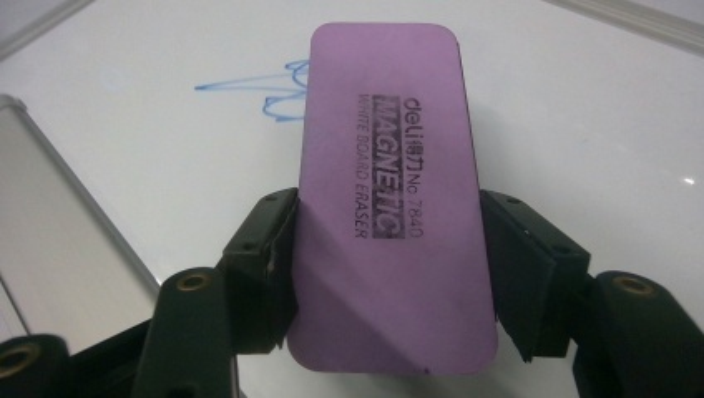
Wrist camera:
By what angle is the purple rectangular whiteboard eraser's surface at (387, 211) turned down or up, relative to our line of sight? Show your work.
Normal (right, down, forward): (-0.03, -0.33, -0.94)
Result: 18 degrees up
